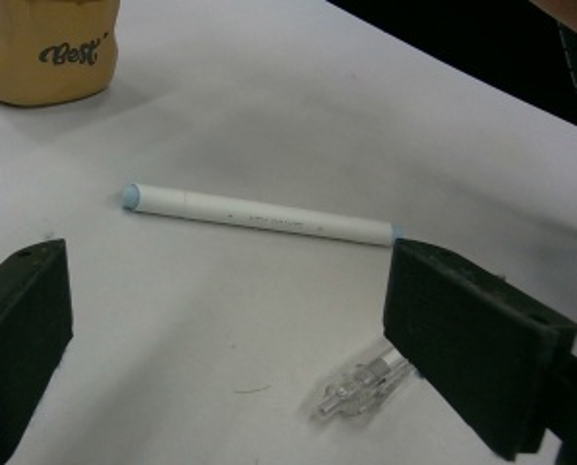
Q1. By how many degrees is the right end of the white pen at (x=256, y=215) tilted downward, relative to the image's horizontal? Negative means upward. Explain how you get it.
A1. Ends: right (x=401, y=236); left (x=123, y=195)
Result: 8

